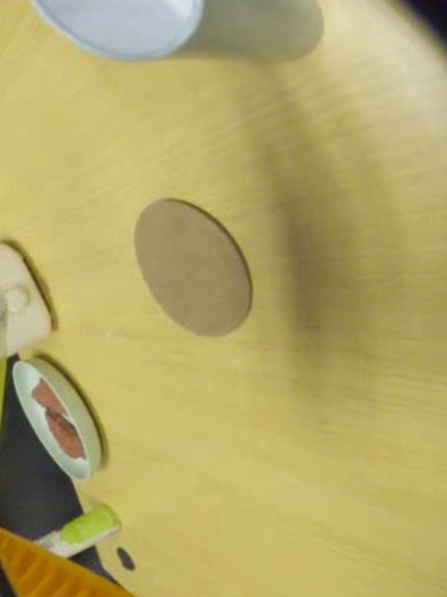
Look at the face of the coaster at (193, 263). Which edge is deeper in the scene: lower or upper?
The lower edge

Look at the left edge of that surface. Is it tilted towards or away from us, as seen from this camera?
Away

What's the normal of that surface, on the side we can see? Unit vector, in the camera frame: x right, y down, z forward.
x=-0.68, y=0.39, z=-0.62

